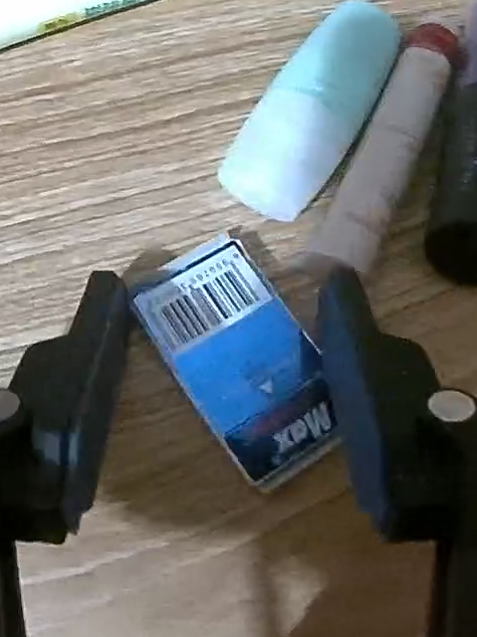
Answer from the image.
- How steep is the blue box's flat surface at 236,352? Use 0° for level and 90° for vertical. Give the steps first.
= Normal (right, down, forward): x=0.04, y=-0.29, z=-0.96
Up: x=0.08, y=-0.30, z=-0.95
Result: 2 degrees
